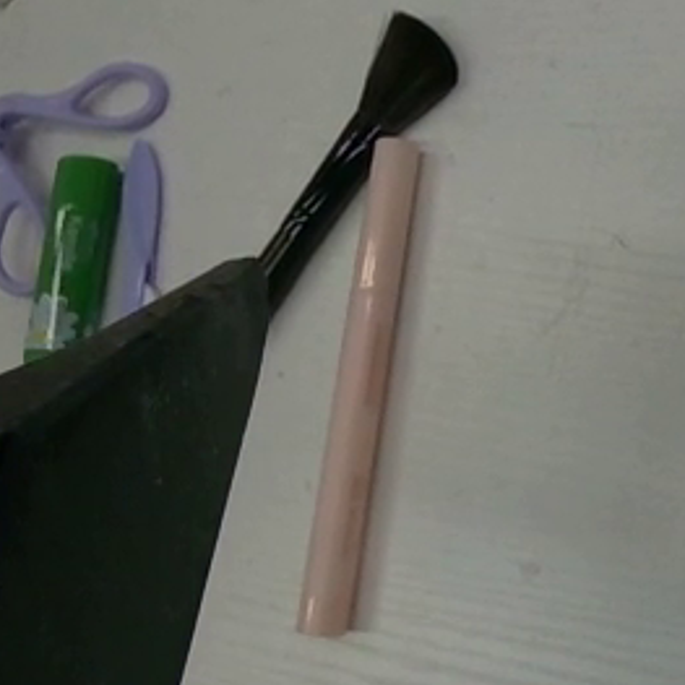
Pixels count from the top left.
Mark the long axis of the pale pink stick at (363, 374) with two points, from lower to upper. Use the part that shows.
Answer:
(323, 636) and (398, 138)
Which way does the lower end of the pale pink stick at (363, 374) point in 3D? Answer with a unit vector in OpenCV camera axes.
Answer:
[-0.14, 0.99, -0.08]
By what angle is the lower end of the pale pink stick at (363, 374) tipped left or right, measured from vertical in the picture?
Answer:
left by 9°
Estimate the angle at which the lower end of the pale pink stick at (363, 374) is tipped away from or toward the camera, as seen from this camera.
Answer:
toward the camera by 4°
